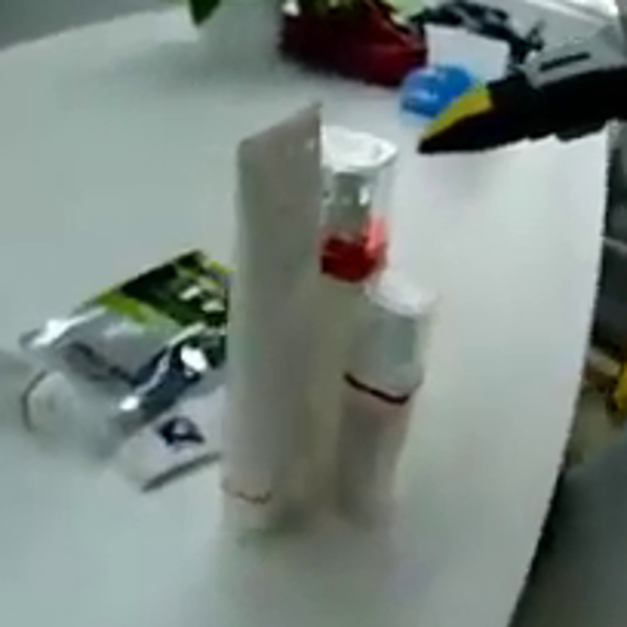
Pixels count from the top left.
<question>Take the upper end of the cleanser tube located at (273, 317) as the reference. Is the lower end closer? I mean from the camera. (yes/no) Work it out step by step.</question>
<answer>Ends: lower (253, 532); upper (278, 103)
Axis, upper to lower (right, down, forward): [-0.10, 0.84, 0.53]
Result: No.</answer>
